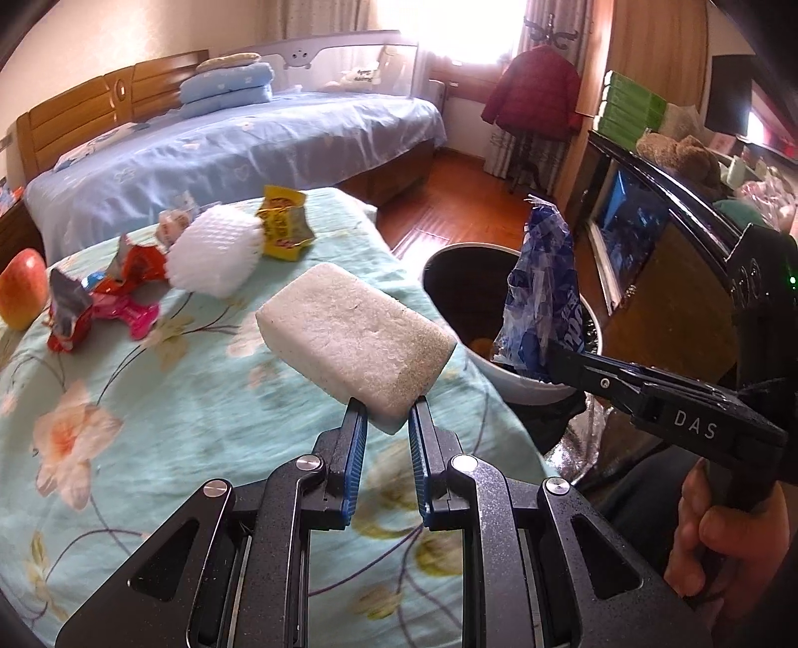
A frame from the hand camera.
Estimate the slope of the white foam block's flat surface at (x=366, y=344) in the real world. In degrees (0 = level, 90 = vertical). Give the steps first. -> Normal (right, down, forward): x=0.17, y=-0.60, z=-0.78
Up: x=0.11, y=-0.67, z=-0.73
Result: 6 degrees
